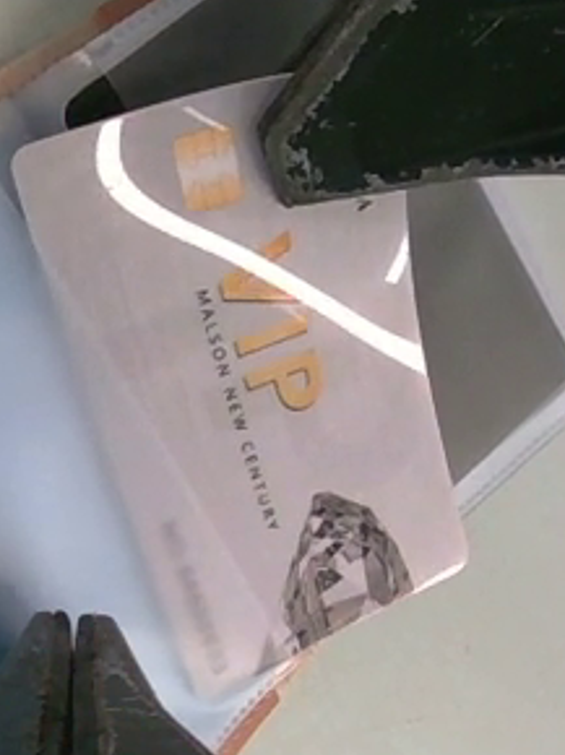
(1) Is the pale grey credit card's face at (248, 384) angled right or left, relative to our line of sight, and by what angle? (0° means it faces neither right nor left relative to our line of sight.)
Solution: 28° right
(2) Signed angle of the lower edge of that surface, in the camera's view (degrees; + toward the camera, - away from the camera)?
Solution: -3
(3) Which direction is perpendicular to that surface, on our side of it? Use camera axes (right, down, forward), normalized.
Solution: x=0.50, y=0.05, z=-0.87
